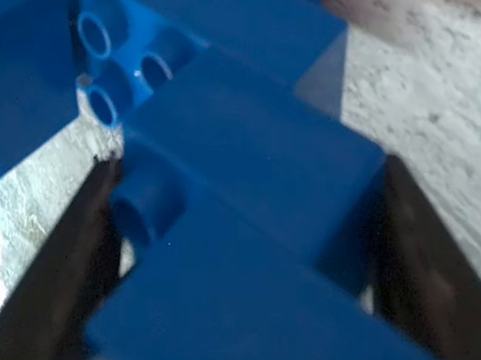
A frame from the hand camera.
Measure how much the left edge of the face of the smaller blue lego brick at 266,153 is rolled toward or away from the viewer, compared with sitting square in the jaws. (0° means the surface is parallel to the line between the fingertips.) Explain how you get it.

Normal (right, down, forward): [0.04, -0.55, -0.83]
Line between the fingertips: [1.00, 0.01, 0.00]
Result: Toward the viewer by 2 degrees

